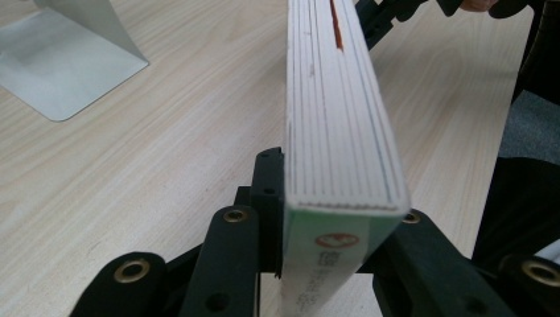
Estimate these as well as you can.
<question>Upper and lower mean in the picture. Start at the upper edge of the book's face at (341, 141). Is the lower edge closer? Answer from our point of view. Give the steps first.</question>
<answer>Normal (right, down, forward): (0.05, -0.57, -0.82)
Result: yep</answer>
